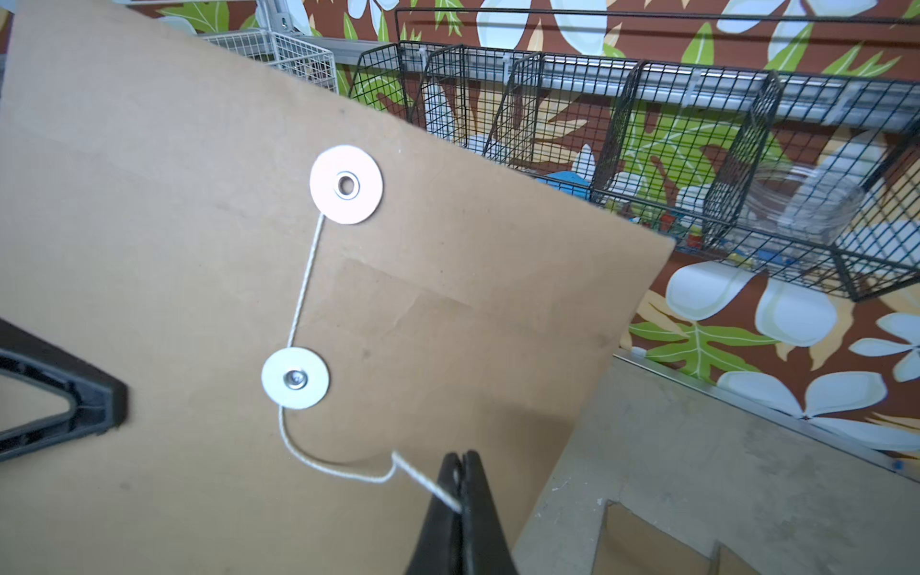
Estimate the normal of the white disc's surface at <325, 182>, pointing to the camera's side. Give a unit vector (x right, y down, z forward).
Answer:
x=0.02, y=0.16, z=-0.99
